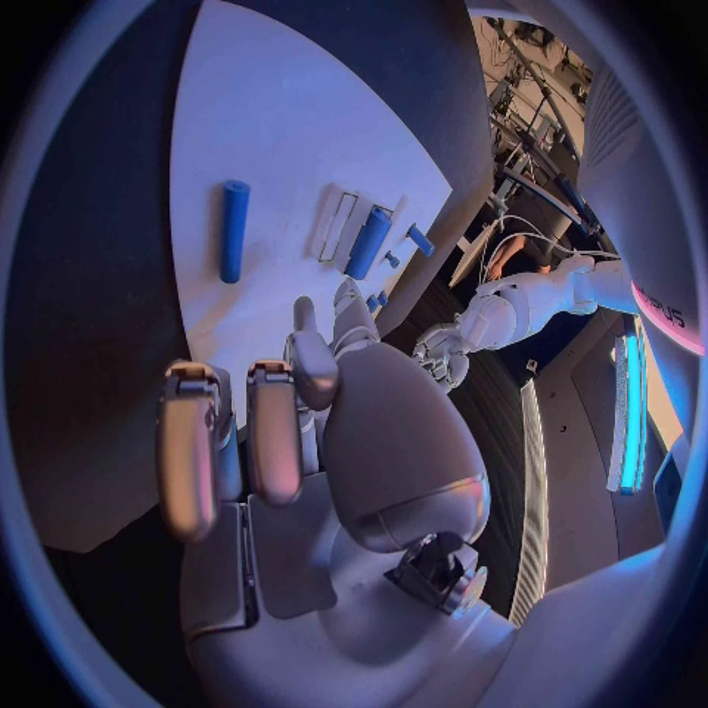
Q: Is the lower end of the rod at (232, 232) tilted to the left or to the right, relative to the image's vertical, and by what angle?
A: 5 deg to the left
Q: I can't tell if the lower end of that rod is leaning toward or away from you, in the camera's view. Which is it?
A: away from me
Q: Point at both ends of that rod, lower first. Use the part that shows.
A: (230, 282) and (238, 181)
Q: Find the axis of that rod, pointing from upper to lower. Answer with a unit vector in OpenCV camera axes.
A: [-0.43, 0.60, 0.68]
